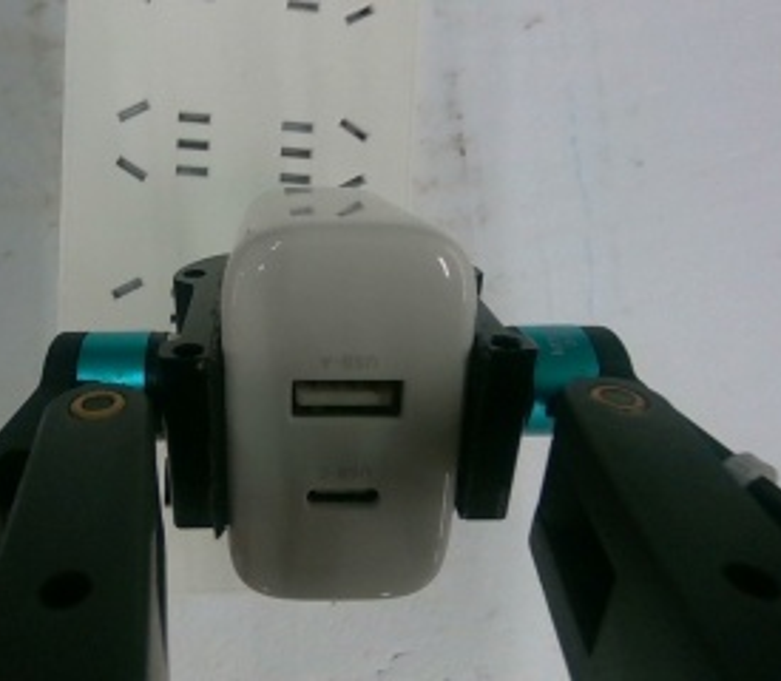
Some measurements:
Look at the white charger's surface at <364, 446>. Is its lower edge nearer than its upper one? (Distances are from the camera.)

No

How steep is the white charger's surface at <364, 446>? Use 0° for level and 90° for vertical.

14 degrees

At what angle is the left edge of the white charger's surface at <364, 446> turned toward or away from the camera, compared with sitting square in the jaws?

Toward by 3 degrees

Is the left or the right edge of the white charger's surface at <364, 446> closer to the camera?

Left

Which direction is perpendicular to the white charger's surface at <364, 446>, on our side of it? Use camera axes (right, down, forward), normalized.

(0.23, 0.29, -0.93)

